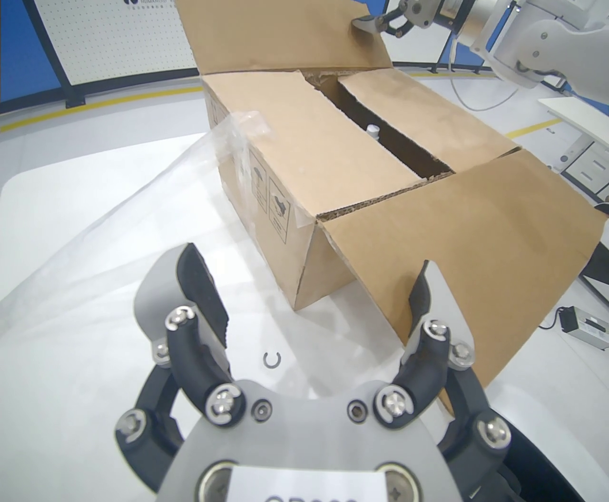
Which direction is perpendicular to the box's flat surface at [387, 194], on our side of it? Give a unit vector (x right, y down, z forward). [0.15, -0.57, -0.81]
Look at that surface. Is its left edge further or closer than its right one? Closer.
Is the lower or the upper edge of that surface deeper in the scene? Upper.
